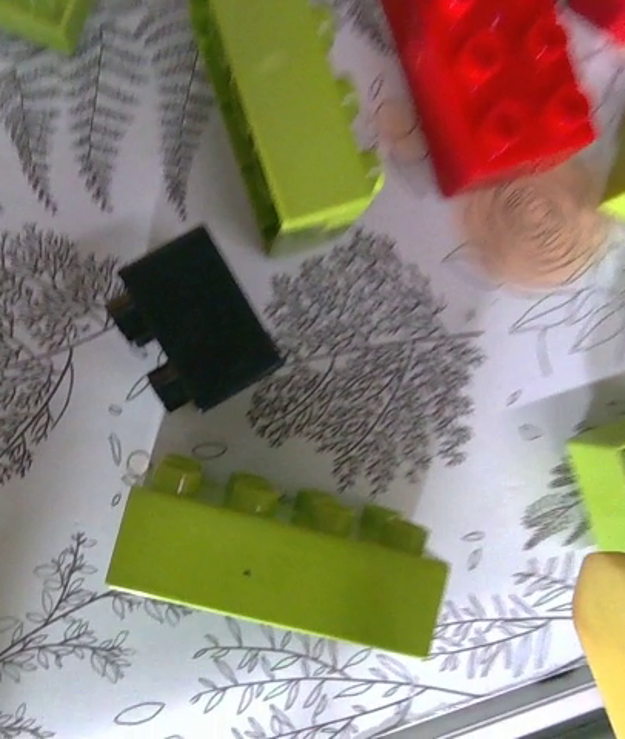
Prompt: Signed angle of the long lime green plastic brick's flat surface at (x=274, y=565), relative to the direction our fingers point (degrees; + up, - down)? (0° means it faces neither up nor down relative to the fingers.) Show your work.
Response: Normal (right, down, forward): x=0.20, y=-0.08, z=-0.98
Fingers: x=-0.07, y=-0.43, z=0.90
Result: 30

